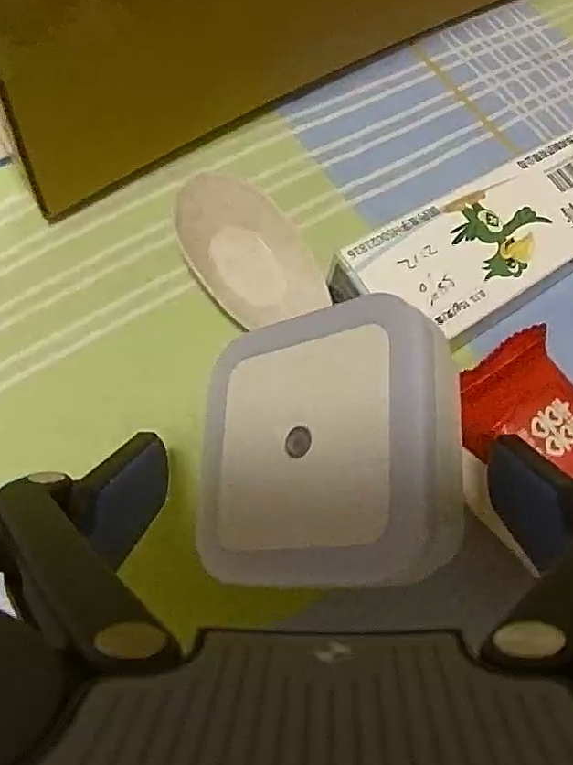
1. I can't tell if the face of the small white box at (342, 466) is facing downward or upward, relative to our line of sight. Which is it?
upward
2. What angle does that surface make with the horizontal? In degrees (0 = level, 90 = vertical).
44 deg
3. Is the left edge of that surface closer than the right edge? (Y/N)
N
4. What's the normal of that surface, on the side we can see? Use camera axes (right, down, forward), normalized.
[-0.61, -0.26, -0.75]
